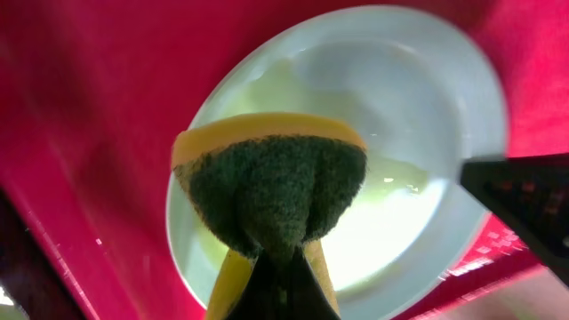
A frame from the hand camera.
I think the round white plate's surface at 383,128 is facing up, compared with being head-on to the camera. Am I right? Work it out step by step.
Normal (right, down, forward): x=0.24, y=0.36, z=-0.90
Result: nope
